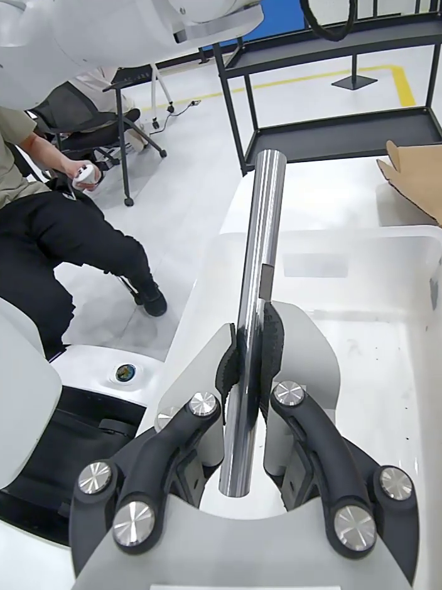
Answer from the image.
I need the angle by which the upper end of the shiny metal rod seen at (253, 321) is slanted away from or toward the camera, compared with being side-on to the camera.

5° away

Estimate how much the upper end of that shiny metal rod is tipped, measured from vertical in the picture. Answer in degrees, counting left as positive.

-6

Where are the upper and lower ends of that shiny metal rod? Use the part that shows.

(270, 150) and (234, 497)

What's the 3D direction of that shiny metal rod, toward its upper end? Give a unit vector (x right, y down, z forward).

[0.11, -0.98, 0.14]

